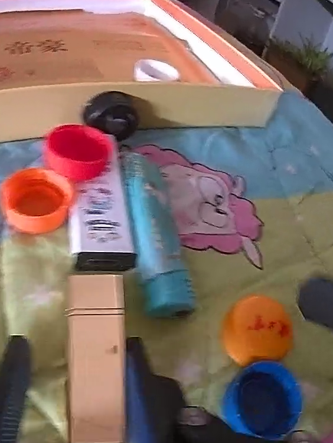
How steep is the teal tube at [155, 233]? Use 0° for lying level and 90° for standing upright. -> 2°
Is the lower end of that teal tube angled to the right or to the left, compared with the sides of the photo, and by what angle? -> To the right by 11°
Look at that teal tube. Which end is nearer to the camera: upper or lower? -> The lower end
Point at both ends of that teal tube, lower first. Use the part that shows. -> [169, 318] and [137, 148]
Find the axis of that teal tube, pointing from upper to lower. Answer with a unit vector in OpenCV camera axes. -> x=0.17, y=0.80, z=-0.58
